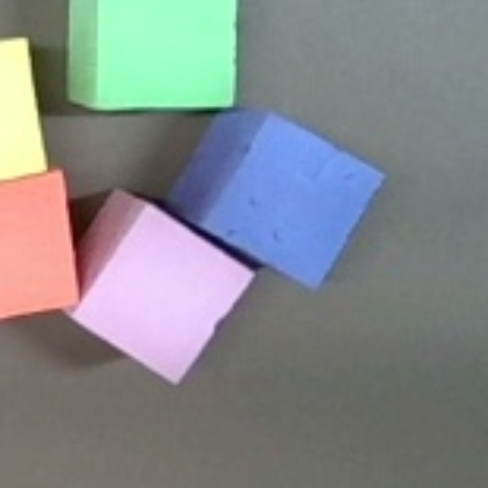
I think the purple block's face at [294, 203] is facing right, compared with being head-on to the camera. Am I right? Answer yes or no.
yes
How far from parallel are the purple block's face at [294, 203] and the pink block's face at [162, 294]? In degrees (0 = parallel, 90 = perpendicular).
0 deg
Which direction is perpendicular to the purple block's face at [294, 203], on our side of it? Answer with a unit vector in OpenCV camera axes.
(0.34, 0.16, -0.93)
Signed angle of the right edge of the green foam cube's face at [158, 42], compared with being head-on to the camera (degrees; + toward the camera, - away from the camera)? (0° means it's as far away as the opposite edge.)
-17
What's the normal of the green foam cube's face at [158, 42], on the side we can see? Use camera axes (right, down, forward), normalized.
(0.34, 0.15, -0.93)
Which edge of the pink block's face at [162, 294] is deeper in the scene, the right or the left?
right
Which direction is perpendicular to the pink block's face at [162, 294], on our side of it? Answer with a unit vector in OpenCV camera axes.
(0.34, 0.15, -0.93)
